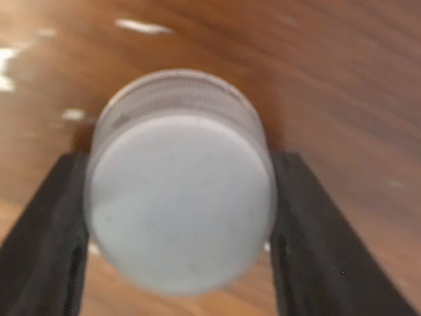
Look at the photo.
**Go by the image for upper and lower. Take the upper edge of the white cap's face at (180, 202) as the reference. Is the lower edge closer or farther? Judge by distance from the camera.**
farther

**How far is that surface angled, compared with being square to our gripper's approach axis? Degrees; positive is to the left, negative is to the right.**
0

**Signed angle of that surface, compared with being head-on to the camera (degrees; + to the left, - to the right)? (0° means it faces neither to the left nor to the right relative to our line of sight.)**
-3

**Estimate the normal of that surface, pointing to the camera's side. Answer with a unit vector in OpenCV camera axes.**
(0.10, 0.49, -0.87)

